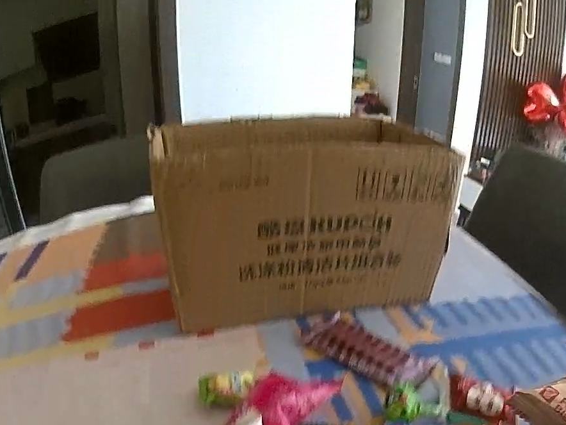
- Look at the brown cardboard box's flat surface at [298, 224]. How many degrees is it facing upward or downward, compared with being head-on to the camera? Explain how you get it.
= Normal (right, down, forward): [0.22, 0.39, -0.89]
Result: 26 degrees down.
